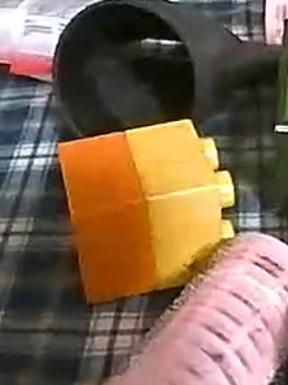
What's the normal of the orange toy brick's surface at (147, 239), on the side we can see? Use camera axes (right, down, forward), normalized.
x=0.18, y=0.55, z=-0.82
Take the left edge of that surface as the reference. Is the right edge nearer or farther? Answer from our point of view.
Farther.
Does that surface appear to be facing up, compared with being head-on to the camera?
No.
